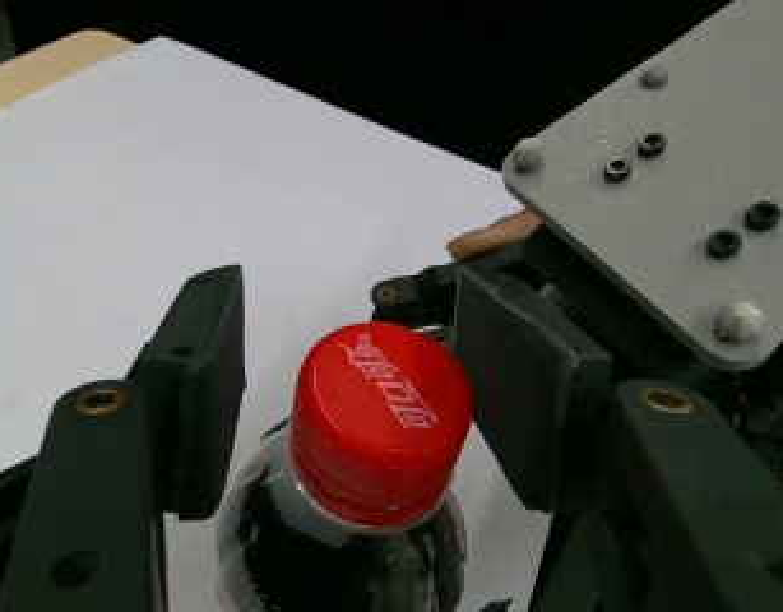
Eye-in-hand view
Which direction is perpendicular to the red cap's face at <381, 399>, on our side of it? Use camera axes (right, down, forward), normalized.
[0.18, -0.74, -0.65]
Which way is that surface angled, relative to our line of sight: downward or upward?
upward
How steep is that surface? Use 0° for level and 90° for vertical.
9 degrees
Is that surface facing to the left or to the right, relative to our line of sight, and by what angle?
to the right by 13 degrees
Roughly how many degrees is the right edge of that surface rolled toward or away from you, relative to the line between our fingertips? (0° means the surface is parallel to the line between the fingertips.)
away from me by 5 degrees
